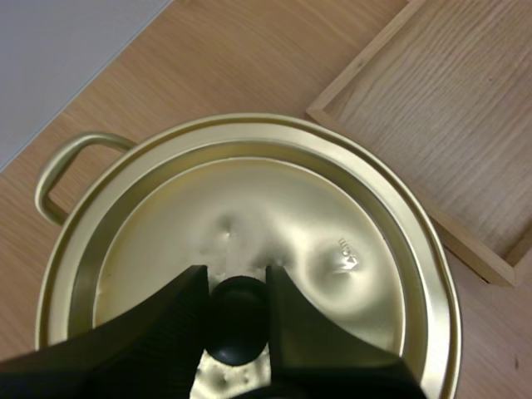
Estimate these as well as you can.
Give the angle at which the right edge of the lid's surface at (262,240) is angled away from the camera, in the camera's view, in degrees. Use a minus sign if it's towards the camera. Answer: -4
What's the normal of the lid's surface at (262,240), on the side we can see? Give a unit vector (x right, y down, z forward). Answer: (-0.06, -0.08, -0.99)
